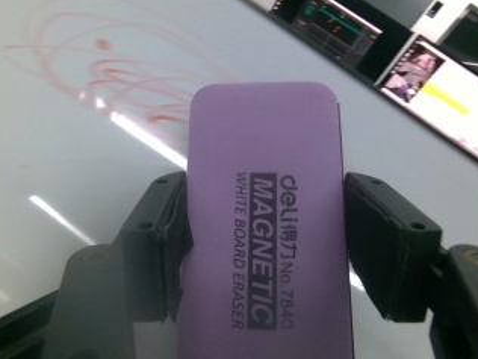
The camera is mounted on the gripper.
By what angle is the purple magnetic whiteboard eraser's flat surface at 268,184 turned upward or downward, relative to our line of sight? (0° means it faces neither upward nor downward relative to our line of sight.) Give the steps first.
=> Normal (right, down, forward): (-0.01, -0.13, -0.99)
Result: 6 degrees up
